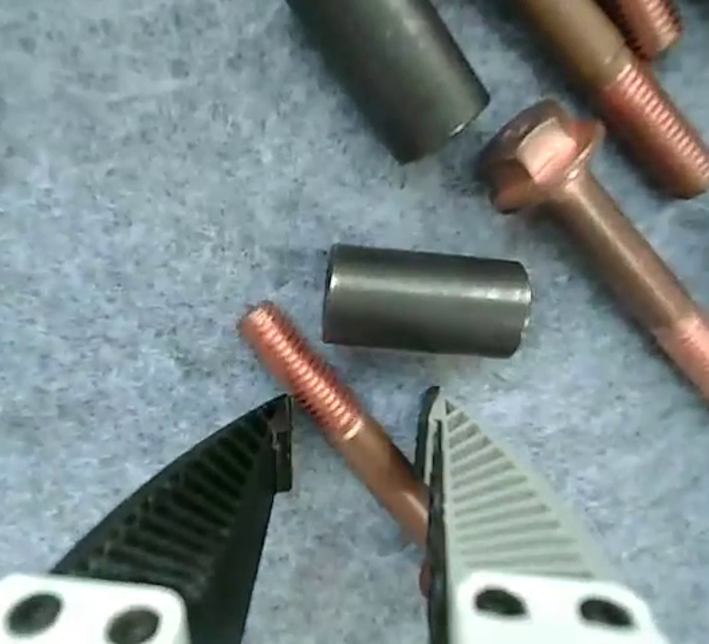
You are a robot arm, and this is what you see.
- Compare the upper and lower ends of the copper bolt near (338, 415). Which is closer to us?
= Upper.
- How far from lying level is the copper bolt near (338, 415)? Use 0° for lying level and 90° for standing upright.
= 4°.
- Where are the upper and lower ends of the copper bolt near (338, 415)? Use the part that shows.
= (247, 308) and (437, 532)
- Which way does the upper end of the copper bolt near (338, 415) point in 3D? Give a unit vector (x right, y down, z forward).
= (-0.62, -0.76, -0.22)
